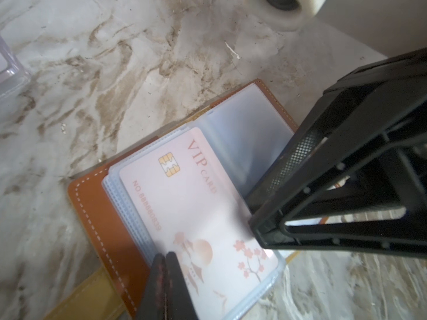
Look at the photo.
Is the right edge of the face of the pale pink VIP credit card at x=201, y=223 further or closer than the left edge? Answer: further
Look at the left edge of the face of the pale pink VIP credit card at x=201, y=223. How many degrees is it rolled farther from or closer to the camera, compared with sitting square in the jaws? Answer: 9° closer to the camera
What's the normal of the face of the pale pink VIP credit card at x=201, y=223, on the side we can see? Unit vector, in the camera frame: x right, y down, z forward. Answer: (0.39, -0.23, -0.89)
